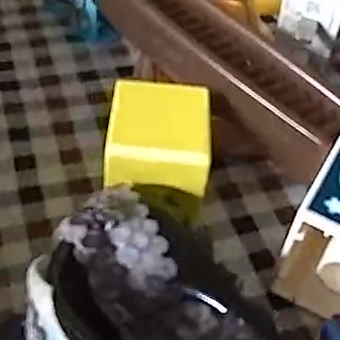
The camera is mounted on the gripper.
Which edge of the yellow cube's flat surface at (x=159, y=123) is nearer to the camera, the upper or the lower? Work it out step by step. Normal (right, down, forward): x=0.09, y=-0.67, z=-0.74
Result: the lower edge
